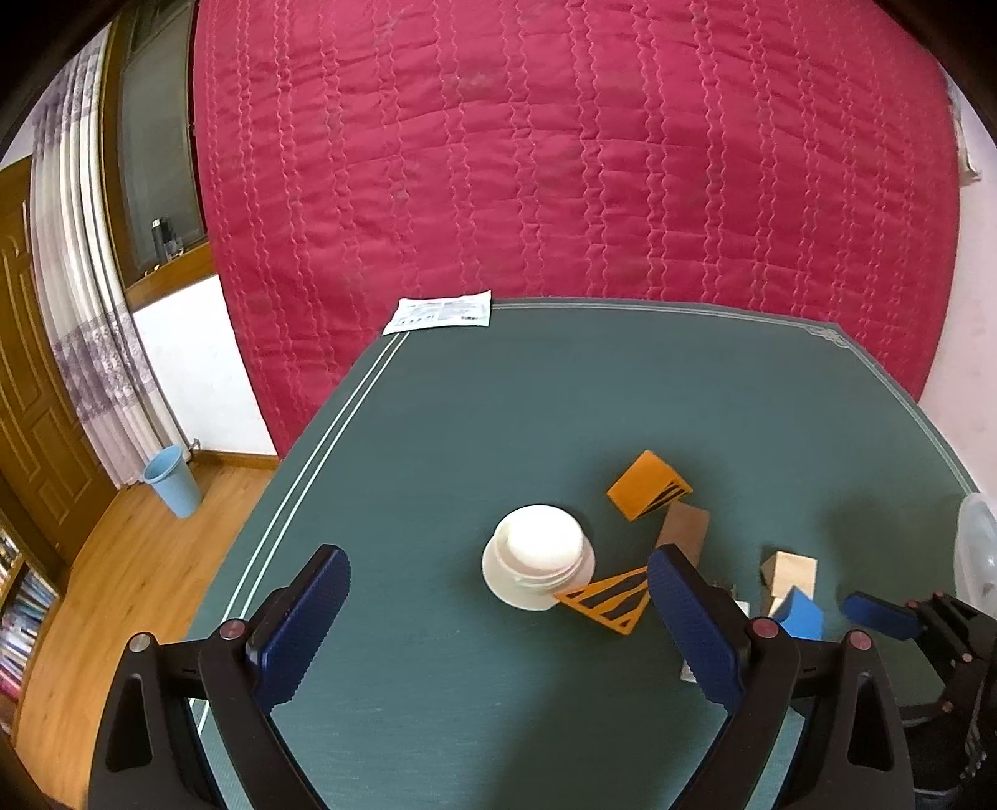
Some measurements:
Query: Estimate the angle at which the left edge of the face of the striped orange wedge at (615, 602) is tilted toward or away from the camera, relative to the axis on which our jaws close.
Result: 16 degrees away from the camera
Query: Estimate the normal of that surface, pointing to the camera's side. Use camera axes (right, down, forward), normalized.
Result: (-0.27, -0.58, -0.77)
